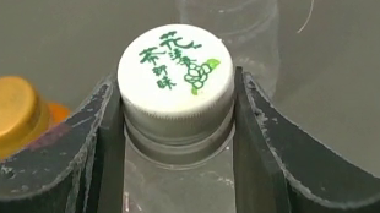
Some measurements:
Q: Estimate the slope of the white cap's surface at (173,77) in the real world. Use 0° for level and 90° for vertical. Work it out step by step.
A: Normal (right, down, forward): x=-0.08, y=-0.53, z=-0.85
Up: x=-0.17, y=-0.54, z=-0.82
Result: 5°
